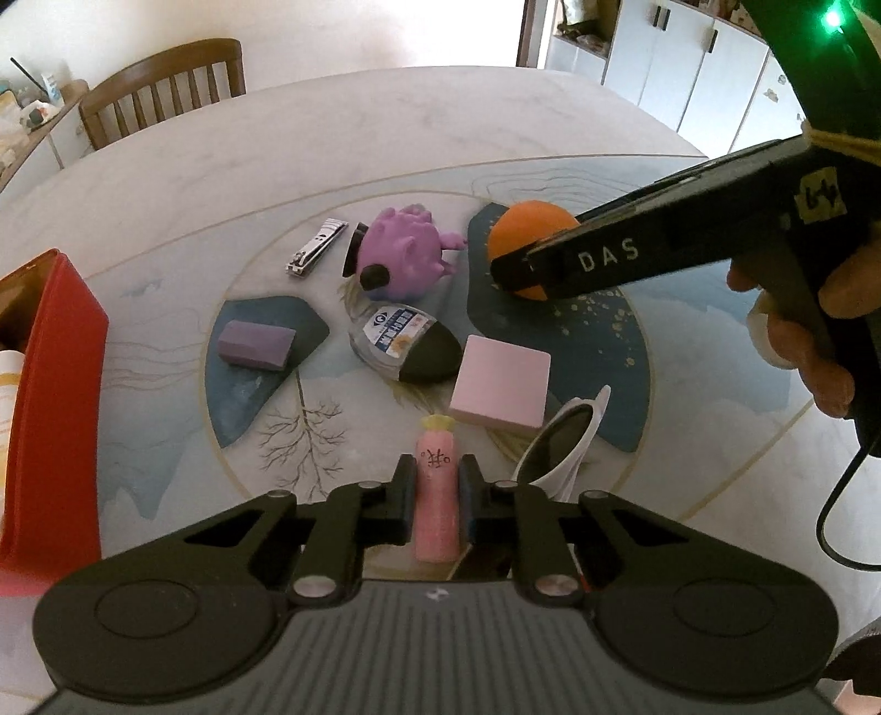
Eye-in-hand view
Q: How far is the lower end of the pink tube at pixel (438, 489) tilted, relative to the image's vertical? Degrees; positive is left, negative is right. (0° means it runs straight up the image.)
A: -2
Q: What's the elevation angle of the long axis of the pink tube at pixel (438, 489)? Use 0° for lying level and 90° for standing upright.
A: 8 degrees
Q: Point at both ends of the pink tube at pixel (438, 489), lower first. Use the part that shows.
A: (441, 564) and (435, 414)
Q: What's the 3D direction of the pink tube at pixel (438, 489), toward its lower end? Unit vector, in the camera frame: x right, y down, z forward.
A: [0.04, 0.91, -0.42]
